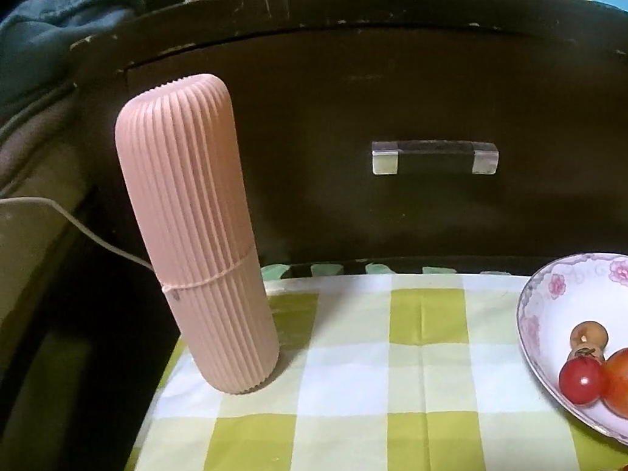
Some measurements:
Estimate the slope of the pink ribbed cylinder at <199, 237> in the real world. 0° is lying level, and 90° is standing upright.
88°

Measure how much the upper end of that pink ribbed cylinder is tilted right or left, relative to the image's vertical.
left by 12°

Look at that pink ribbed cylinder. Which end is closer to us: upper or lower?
upper

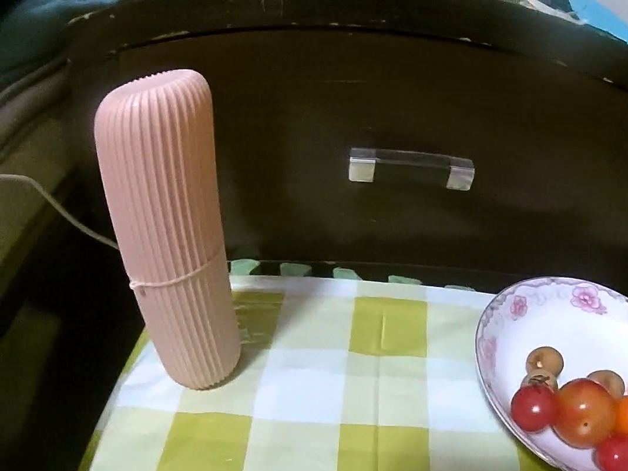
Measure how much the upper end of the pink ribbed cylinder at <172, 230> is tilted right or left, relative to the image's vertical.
left by 6°

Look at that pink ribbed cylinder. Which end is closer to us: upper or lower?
upper

